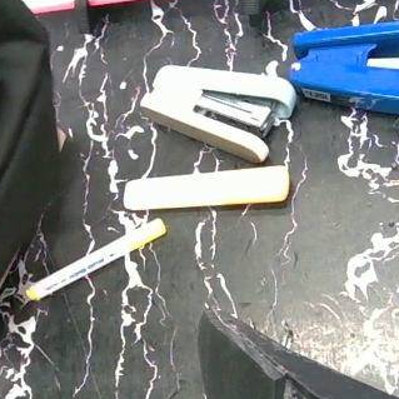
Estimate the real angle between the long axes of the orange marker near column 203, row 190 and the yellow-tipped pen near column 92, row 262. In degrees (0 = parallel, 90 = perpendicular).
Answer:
28°
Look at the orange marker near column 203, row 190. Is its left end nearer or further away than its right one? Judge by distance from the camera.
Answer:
further away
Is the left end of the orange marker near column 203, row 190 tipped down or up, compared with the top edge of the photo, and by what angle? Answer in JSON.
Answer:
{"direction": "down", "degrees": 5}
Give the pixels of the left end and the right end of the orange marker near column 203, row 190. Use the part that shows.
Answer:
column 122, row 197 and column 289, row 182
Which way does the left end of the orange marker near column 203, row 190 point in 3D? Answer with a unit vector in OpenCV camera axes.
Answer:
(-0.93, 0.07, 0.36)
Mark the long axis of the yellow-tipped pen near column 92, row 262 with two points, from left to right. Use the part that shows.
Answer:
column 21, row 300 and column 164, row 224
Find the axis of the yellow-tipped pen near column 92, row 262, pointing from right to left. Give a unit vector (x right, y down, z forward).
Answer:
(-0.88, 0.47, 0.10)
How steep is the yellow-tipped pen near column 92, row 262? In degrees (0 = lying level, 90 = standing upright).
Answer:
1°
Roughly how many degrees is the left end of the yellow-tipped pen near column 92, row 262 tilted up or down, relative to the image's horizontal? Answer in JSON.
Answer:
{"direction": "down", "degrees": 28}
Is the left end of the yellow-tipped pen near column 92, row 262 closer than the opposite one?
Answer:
no
